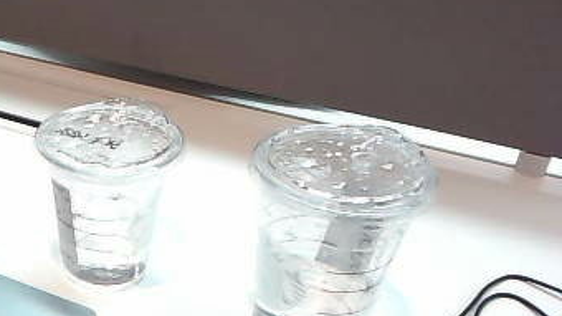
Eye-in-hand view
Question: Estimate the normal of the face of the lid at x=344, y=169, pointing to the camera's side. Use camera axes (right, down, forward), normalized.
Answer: (0.15, -0.82, -0.55)

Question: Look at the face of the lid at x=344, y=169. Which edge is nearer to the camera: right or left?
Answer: left

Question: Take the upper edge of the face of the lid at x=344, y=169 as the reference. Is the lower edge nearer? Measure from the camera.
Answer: yes

